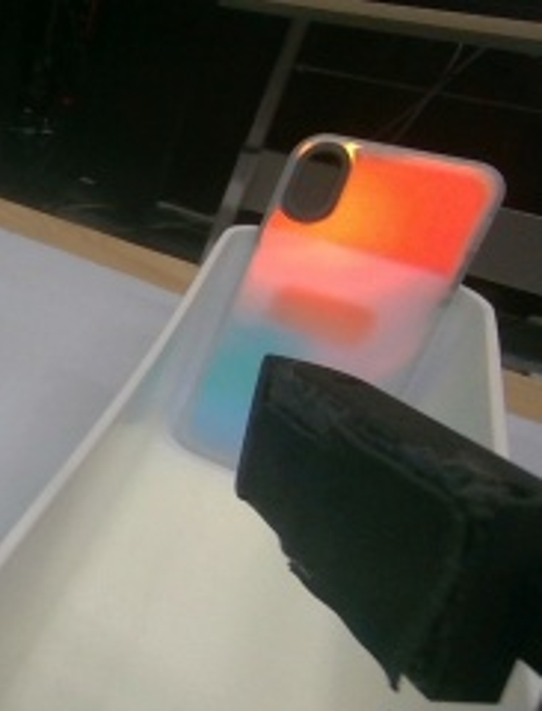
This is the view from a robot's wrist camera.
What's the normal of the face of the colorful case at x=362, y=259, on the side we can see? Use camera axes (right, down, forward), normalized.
(0.04, 0.16, -0.99)
